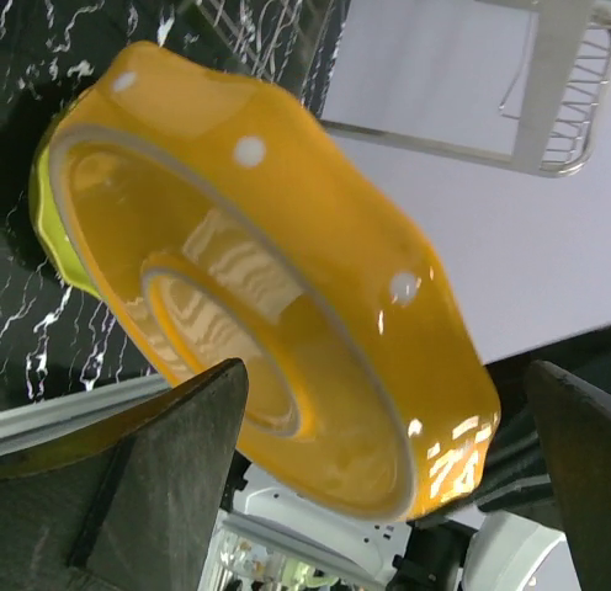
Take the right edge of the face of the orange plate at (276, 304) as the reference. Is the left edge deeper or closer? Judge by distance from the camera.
Deeper

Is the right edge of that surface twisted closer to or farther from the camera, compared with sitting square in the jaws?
Closer to the camera

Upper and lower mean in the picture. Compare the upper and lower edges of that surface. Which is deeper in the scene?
The lower edge

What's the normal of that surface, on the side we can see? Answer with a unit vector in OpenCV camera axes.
(-0.69, 0.53, -0.50)

